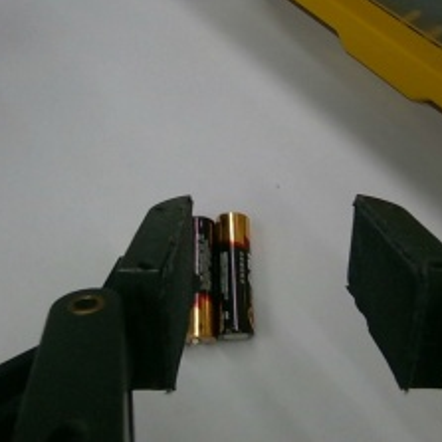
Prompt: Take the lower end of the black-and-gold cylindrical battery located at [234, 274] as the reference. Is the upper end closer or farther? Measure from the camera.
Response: farther

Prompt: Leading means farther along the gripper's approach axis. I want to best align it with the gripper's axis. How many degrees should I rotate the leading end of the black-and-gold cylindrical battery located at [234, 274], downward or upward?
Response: turn it 44° down

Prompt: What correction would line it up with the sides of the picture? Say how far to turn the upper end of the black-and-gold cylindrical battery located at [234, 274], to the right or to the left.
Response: turn it 4° right

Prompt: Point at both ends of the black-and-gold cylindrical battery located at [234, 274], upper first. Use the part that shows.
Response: [230, 212] and [239, 338]

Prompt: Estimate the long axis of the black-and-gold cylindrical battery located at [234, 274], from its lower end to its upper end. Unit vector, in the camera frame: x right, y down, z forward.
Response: [-0.06, -0.90, 0.43]

